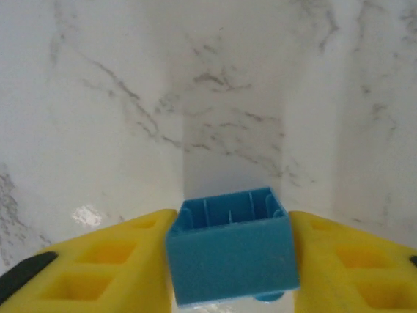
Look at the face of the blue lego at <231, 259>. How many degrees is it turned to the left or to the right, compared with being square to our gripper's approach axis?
right by 2°
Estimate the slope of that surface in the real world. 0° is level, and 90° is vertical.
6°
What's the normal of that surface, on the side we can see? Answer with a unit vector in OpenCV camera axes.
(-0.05, 0.03, -1.00)
